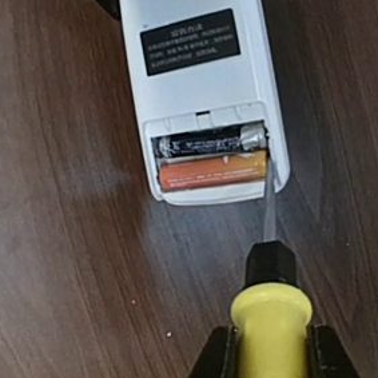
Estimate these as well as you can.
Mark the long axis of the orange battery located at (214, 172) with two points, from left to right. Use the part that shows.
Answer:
(160, 179) and (268, 164)
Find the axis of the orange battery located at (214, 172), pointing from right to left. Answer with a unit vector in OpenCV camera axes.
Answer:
[-0.93, 0.12, 0.35]
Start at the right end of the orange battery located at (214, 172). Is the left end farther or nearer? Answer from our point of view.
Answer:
farther
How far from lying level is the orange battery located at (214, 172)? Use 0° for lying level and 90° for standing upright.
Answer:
28 deg
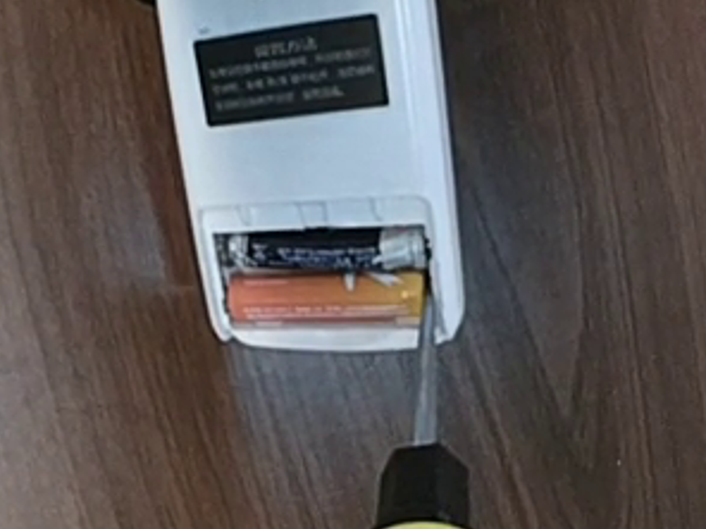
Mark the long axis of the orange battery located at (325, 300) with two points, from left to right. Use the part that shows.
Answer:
(227, 299) and (423, 300)
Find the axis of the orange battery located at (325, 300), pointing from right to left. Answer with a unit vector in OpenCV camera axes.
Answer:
[-0.96, 0.01, 0.27]
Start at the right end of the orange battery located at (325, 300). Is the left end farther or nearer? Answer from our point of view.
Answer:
farther
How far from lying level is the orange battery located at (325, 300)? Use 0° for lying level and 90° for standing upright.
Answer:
28 deg
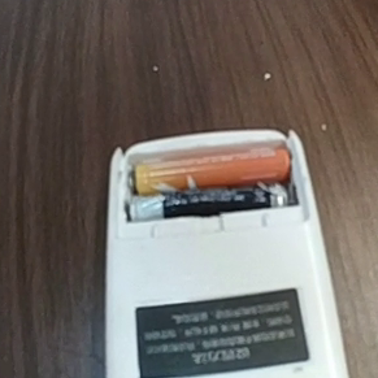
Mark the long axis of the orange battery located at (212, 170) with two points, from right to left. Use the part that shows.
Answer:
(290, 162) and (133, 178)
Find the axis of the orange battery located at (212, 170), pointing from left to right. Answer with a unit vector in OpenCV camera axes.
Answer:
[0.99, -0.10, -0.08]
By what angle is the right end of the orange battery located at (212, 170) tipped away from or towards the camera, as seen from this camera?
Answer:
2 deg towards the camera
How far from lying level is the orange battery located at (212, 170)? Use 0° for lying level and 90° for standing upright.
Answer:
1 deg
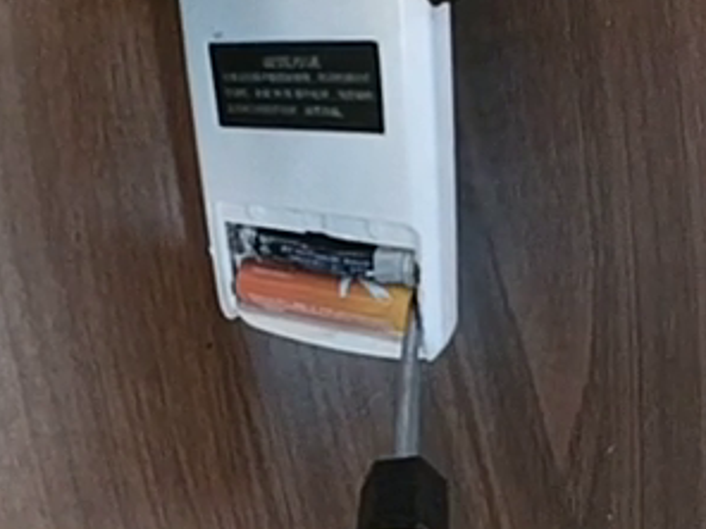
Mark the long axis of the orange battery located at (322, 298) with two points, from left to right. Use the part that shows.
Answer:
(235, 281) and (409, 315)
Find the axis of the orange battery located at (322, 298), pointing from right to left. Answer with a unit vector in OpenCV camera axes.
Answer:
[-0.91, -0.16, 0.39]
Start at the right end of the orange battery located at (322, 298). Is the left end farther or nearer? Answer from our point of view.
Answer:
farther
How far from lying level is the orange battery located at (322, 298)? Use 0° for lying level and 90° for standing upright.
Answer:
37 deg
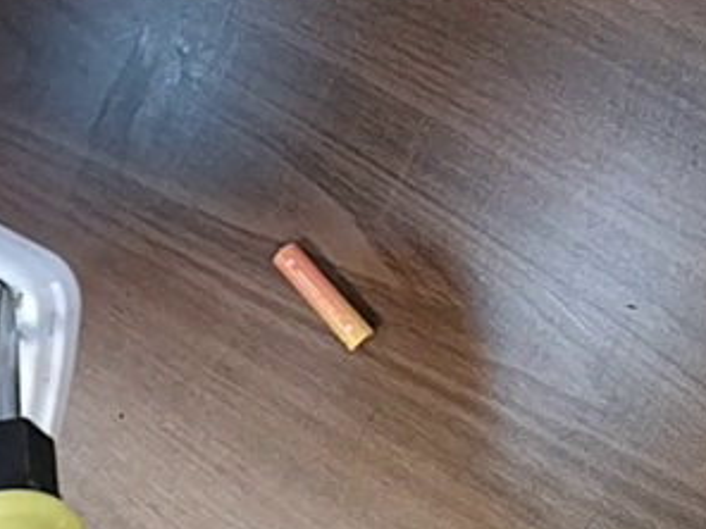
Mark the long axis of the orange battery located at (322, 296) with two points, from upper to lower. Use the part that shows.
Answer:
(281, 249) and (363, 343)
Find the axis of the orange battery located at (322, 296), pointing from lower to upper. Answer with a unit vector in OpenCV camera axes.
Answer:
[-0.68, -0.72, 0.14]
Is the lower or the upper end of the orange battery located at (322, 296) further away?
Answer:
the upper end
